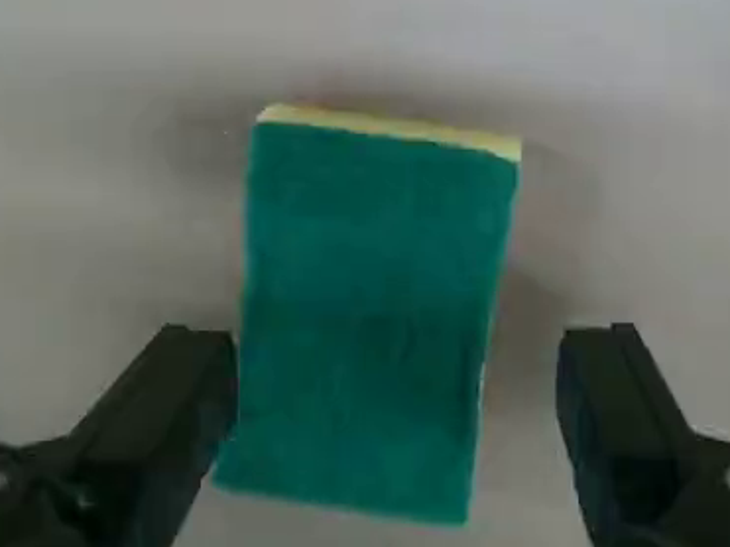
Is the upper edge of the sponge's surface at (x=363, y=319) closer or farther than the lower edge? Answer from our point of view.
closer

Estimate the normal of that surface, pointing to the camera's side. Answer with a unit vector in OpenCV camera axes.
(-0.12, 0.35, -0.93)

